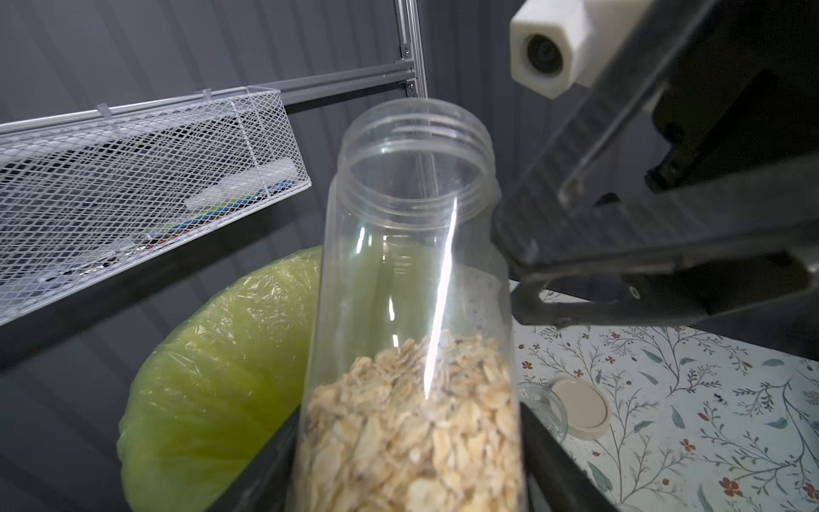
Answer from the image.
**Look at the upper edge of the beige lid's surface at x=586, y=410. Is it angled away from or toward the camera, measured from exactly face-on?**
away from the camera

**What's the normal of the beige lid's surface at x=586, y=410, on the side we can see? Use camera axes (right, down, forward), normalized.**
[-0.20, -0.82, -0.54]

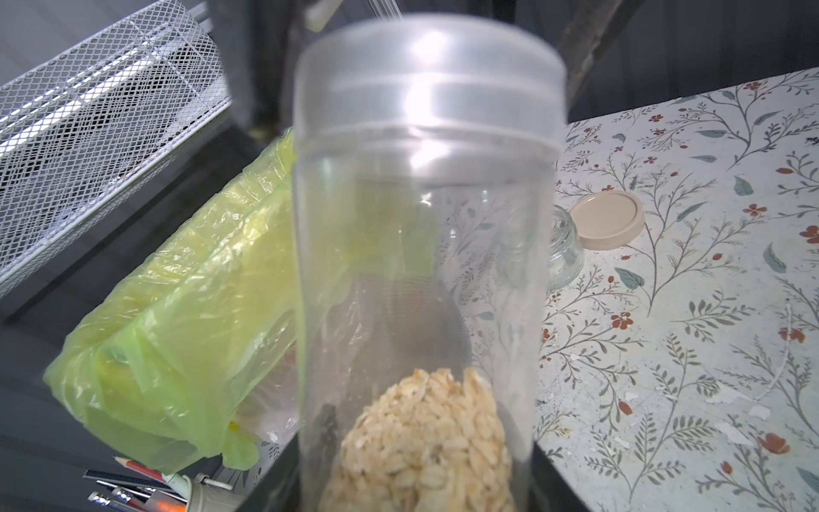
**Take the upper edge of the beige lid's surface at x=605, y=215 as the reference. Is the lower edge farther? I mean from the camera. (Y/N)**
N

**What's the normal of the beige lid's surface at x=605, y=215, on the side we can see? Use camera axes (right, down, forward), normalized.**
[-0.53, -0.64, -0.56]

